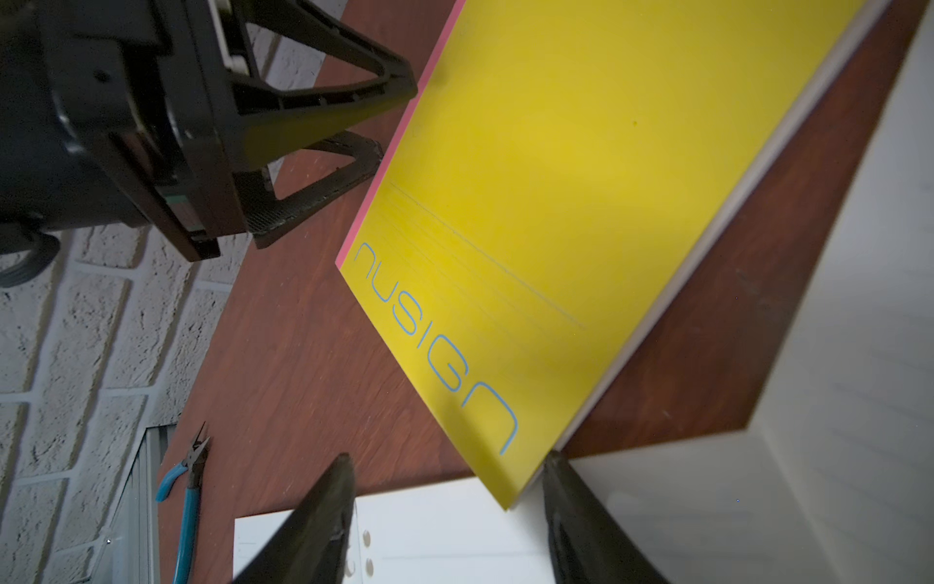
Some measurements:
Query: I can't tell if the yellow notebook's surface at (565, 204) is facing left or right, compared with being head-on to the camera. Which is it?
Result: left
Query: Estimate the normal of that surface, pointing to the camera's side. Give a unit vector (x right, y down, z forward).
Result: [-0.61, -0.17, -0.78]
